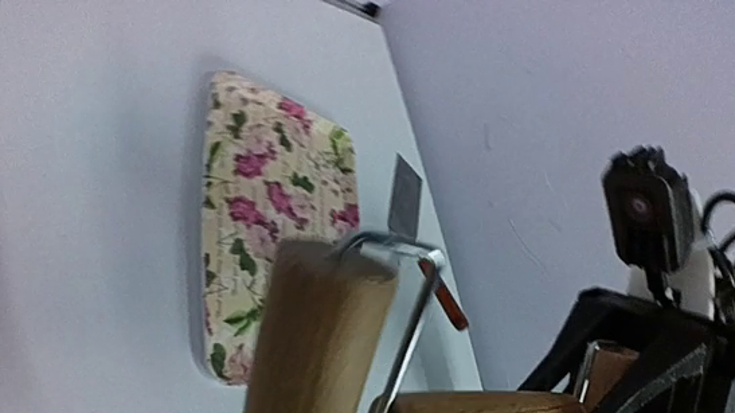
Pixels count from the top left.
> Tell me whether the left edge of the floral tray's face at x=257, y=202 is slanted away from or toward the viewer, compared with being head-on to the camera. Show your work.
Normal (right, down, forward): (0.79, -0.27, -0.54)
Result: Toward
